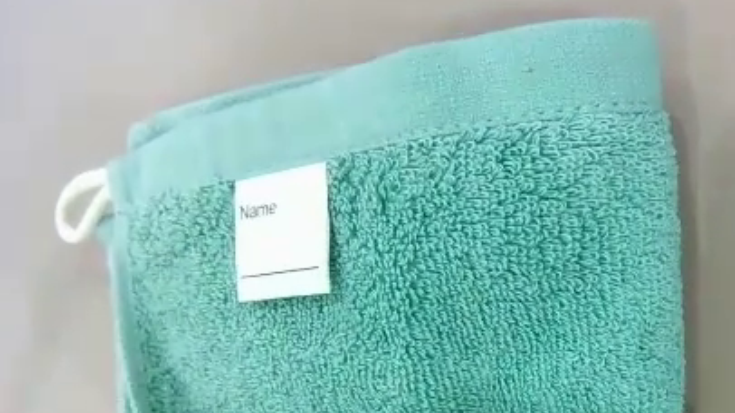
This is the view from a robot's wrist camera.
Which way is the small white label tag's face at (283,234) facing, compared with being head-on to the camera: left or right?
left
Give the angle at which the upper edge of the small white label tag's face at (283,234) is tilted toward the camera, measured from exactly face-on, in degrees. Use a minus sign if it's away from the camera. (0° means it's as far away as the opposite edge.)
-4
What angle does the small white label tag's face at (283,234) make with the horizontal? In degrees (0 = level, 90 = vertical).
5 degrees
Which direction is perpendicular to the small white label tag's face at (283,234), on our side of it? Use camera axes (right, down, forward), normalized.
x=-0.49, y=-0.11, z=-0.86
